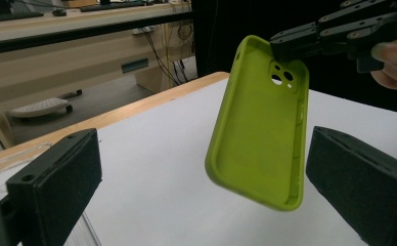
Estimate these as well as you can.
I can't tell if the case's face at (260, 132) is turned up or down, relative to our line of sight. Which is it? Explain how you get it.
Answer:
Normal (right, down, forward): x=0.41, y=-0.37, z=-0.83
Result: Up.
